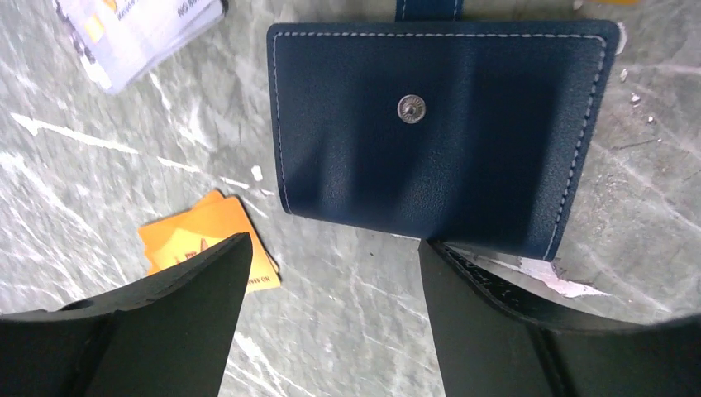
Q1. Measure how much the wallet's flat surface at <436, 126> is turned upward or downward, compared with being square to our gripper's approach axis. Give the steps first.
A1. Normal (right, down, forward): (-0.34, 0.39, -0.86)
Fingers: (0.01, -0.77, 0.64)
Result: Up by 26 deg

